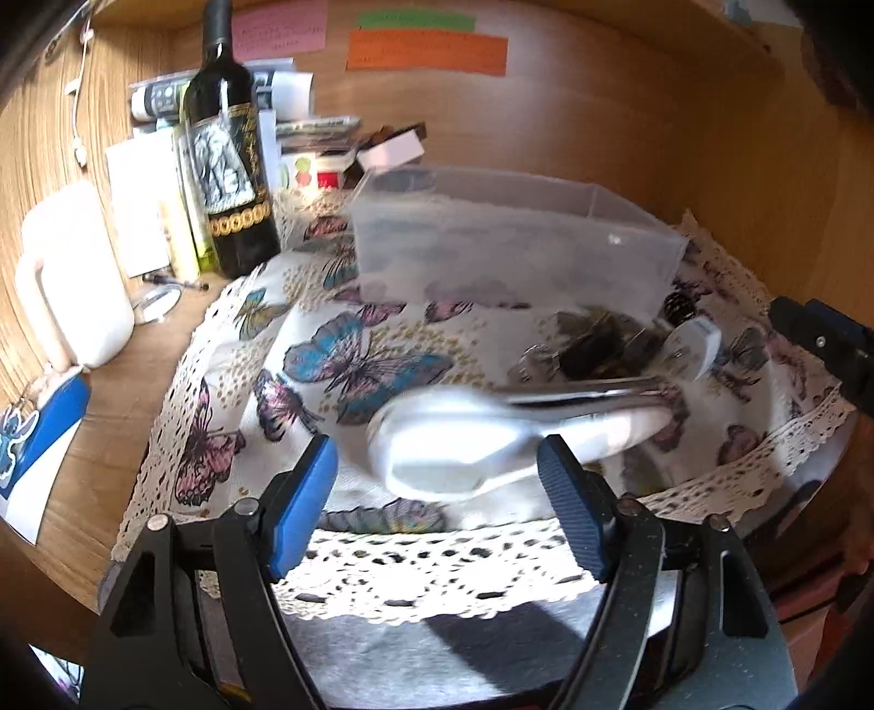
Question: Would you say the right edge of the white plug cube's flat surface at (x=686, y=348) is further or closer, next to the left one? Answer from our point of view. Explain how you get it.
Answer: Normal (right, down, forward): x=-0.94, y=0.24, z=-0.24
Result: Closer

